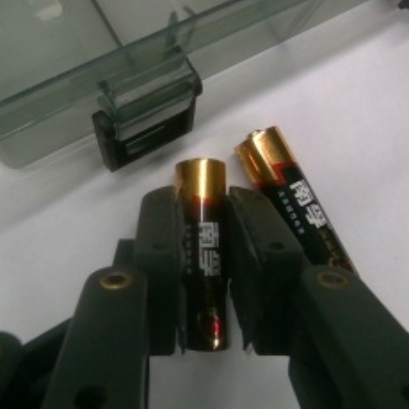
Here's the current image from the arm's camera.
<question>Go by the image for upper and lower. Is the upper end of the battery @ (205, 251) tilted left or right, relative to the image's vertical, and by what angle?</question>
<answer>Left by 2 deg.</answer>
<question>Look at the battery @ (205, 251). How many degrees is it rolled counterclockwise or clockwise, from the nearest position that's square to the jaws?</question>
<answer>Counterclockwise by 1 deg.</answer>
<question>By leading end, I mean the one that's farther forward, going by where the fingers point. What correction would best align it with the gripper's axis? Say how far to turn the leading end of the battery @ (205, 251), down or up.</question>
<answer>Turn it down by 65 deg.</answer>
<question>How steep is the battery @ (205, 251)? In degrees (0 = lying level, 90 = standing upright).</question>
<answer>2 deg.</answer>
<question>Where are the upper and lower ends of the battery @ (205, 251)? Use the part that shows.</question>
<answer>(201, 158) and (208, 351)</answer>
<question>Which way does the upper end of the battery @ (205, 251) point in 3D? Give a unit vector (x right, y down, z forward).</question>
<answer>[-0.03, -0.99, 0.11]</answer>
